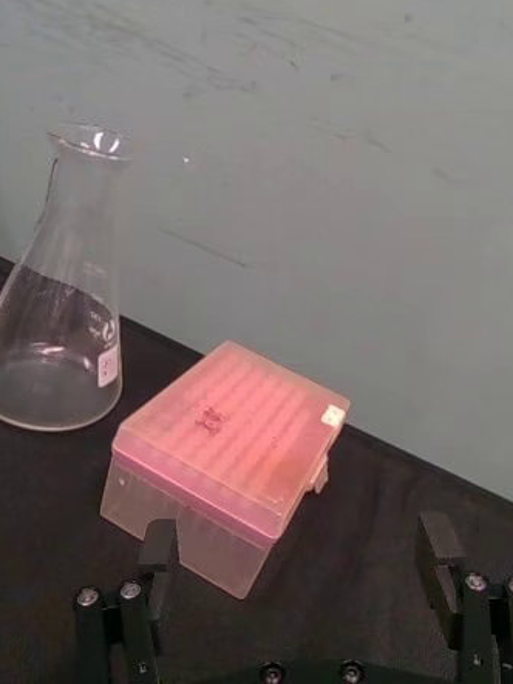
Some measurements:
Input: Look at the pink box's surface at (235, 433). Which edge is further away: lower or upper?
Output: Upper.
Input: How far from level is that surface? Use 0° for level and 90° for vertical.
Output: 2 degrees.
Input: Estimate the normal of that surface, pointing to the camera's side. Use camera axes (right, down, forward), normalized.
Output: x=0.33, y=-0.81, z=-0.49
